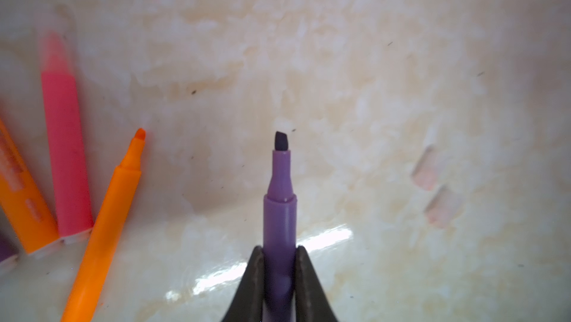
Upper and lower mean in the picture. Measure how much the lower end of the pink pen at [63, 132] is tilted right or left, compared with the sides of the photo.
Right by 8 degrees
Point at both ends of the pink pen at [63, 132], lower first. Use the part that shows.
[78, 241] and [47, 11]
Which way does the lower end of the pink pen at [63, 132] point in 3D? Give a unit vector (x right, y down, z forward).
(0.18, 0.98, 0.05)
